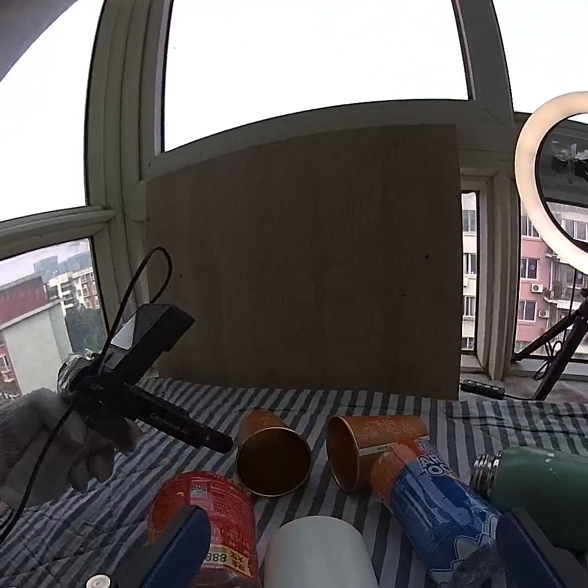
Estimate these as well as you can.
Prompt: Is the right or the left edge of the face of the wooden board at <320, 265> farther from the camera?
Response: Left.

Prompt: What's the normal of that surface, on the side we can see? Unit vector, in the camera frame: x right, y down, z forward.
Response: (-0.39, 0.07, -0.92)

